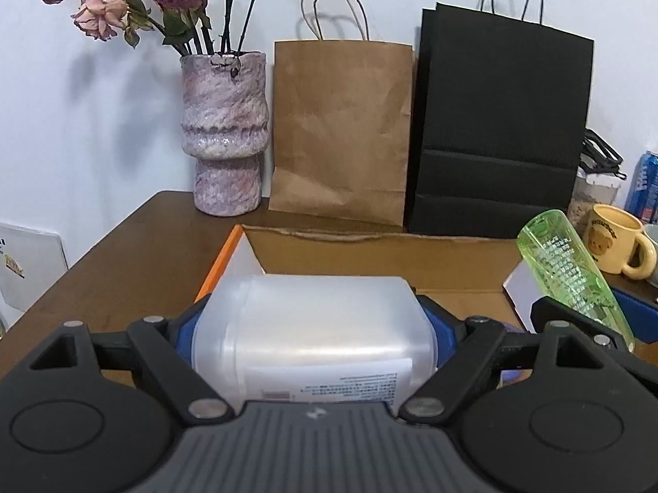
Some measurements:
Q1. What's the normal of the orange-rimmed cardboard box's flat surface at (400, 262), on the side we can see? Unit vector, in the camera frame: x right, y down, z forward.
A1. x=-0.02, y=0.49, z=-0.87

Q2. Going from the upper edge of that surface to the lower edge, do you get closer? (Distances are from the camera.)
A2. no

